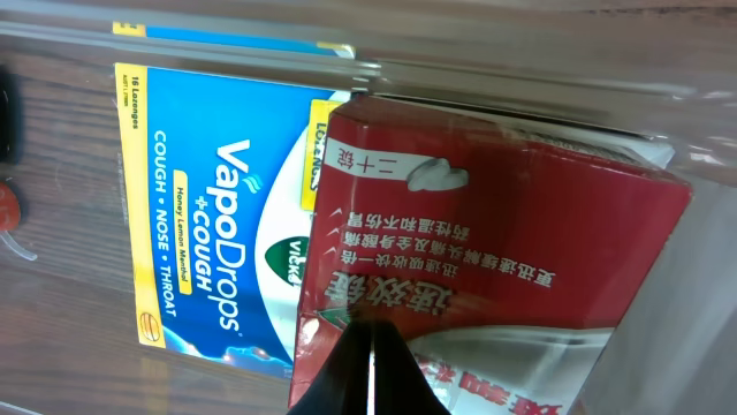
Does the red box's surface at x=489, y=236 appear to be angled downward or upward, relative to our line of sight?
Down

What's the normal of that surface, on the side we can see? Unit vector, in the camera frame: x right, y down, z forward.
x=-0.05, y=0.31, z=-0.95

